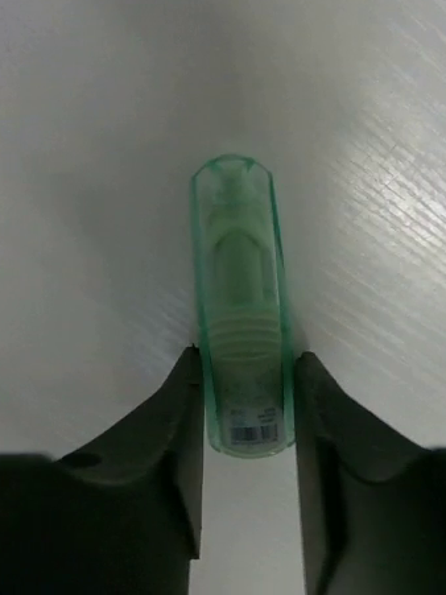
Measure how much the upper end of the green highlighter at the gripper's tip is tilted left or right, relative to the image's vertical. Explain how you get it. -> Ends: upper column 231, row 154; lower column 257, row 457
Result: Left by 5 degrees
